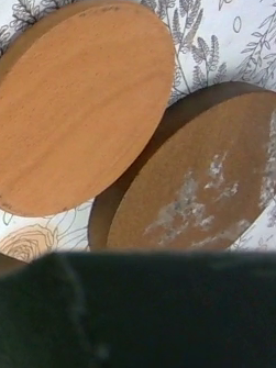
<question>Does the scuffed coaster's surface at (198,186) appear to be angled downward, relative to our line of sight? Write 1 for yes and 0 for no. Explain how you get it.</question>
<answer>Normal (right, down, forward): (0.71, 0.51, -0.48)
Result: 1</answer>
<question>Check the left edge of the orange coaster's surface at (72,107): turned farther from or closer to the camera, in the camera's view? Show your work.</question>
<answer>Normal (right, down, forward): (0.71, 0.51, -0.49)
Result: Closer to the camera.</answer>
